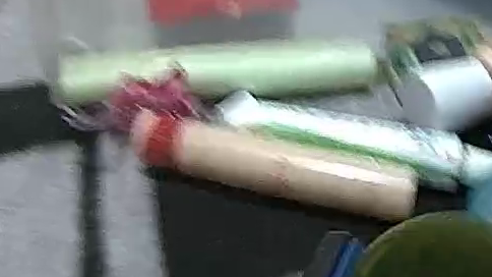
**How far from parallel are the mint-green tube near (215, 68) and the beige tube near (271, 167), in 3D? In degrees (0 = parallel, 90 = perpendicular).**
25°

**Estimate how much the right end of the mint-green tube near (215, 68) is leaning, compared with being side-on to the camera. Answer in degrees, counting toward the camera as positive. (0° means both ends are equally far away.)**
-3

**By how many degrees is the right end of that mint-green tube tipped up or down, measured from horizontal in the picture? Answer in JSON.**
{"direction": "none", "degrees": 0}

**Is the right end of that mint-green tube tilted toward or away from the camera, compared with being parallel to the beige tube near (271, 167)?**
away

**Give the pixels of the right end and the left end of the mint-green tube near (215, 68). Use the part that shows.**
(377, 69) and (56, 67)

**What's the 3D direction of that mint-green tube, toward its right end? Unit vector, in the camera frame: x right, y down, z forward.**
(0.99, -0.03, 0.10)

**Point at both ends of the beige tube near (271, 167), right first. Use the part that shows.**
(415, 199) and (130, 130)

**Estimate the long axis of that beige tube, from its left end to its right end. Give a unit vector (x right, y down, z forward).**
(0.94, 0.21, -0.26)

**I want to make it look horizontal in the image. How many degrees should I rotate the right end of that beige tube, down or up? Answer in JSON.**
{"turn": "up", "degrees": 14}

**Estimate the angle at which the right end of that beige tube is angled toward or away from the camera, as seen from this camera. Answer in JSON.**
{"direction": "toward", "degrees": 13}

